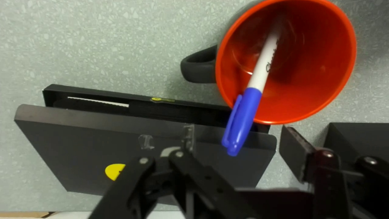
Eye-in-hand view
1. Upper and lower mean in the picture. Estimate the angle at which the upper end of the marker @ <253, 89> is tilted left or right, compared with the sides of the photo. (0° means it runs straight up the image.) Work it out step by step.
Ends: upper <282, 16>; lower <228, 154>
Result: 21 degrees right
